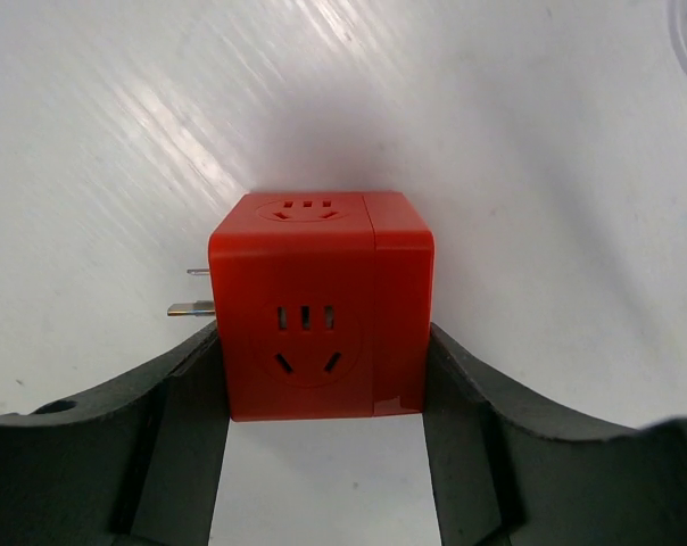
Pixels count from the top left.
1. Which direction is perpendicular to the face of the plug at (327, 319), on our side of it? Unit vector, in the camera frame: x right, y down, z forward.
x=0.07, y=0.36, z=-0.93
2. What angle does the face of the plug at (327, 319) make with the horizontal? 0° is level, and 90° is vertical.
2 degrees
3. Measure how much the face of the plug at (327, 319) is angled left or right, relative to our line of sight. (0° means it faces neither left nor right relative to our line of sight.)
2 degrees right
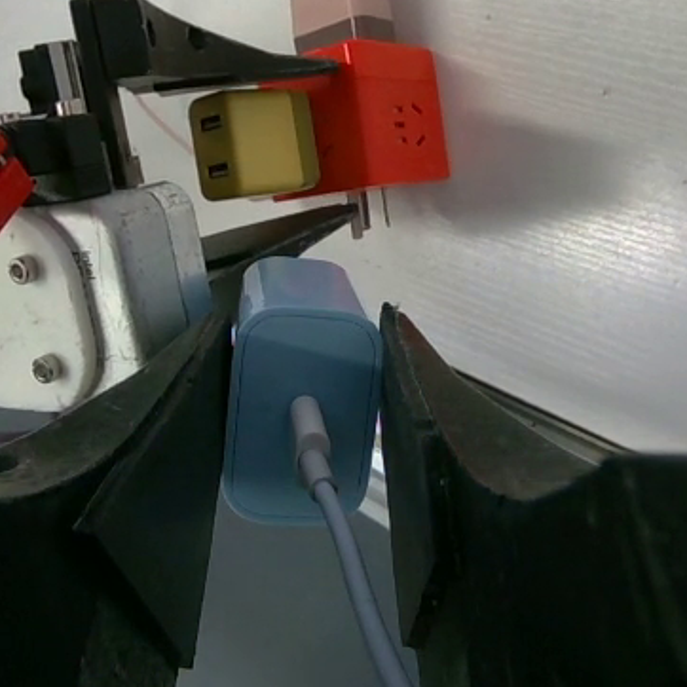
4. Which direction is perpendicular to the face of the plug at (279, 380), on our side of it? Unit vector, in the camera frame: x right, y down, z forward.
x=0.16, y=0.27, z=-0.95
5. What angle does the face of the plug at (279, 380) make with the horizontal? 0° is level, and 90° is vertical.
48 degrees
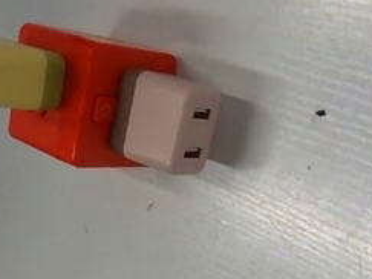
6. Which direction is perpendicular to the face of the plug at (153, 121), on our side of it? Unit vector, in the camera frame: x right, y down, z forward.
x=-0.59, y=-0.03, z=-0.81
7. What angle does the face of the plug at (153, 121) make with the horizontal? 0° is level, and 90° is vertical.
5 degrees
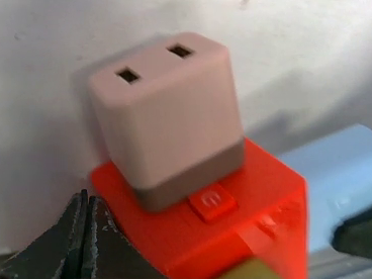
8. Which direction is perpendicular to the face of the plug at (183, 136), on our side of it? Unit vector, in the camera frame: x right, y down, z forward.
x=0.53, y=0.33, z=-0.78
